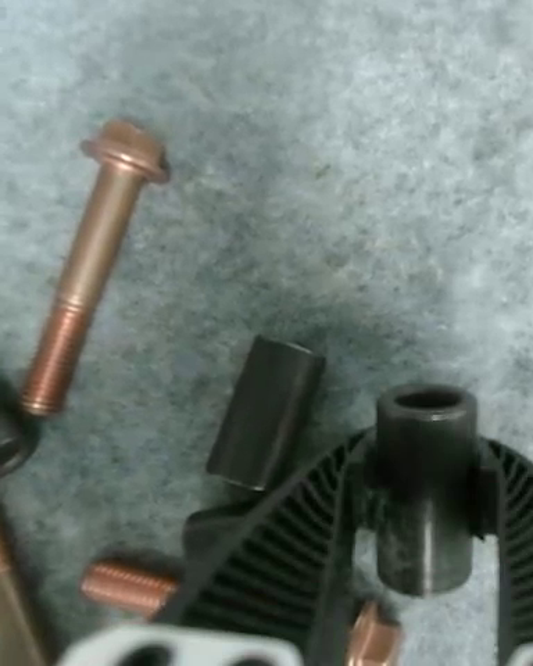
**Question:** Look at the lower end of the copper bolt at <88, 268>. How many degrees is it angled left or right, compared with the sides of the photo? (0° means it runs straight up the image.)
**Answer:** 20° left

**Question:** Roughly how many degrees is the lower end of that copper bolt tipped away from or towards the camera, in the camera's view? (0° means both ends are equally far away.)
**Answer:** 2° towards the camera

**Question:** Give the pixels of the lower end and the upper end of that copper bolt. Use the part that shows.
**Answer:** <36, 414> and <140, 128>

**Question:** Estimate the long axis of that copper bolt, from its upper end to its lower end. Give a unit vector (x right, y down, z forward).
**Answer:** x=-0.30, y=0.95, z=-0.02

